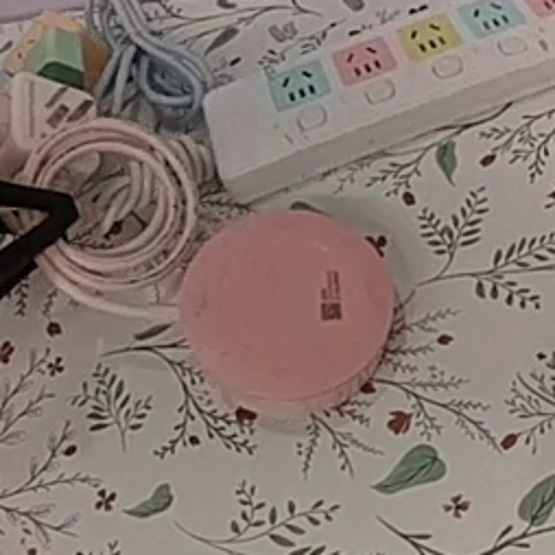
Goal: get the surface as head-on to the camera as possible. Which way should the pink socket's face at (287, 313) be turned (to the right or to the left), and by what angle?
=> turn it 6° to the right
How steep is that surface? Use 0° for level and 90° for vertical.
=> 13°
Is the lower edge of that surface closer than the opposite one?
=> yep
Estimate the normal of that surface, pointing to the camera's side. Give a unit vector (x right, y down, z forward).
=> [-0.11, -0.47, -0.87]
